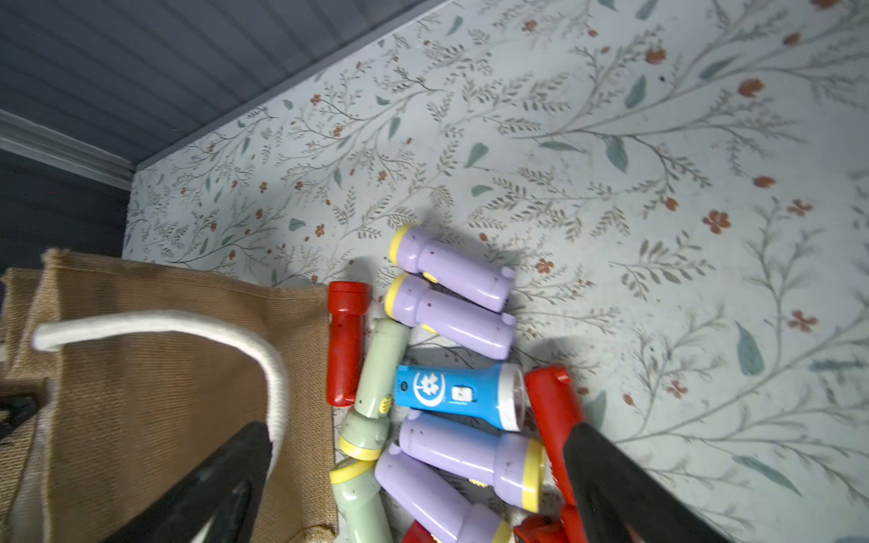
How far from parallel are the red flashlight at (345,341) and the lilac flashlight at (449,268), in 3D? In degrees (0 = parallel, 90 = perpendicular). 64 deg
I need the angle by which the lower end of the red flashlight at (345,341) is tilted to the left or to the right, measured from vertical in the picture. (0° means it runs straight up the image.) to the left by 4 deg
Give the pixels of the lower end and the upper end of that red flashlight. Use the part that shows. (341,407) and (349,281)
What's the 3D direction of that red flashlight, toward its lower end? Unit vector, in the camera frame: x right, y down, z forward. x=-0.03, y=0.99, z=-0.12
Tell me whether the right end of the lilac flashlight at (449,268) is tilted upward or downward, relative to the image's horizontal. downward
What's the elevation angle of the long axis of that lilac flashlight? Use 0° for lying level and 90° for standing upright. 5 deg
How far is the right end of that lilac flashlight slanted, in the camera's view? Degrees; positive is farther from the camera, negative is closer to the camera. -18
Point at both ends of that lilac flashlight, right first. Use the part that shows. (507,298) and (393,238)
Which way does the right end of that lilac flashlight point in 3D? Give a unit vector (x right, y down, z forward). x=0.84, y=0.43, z=-0.33
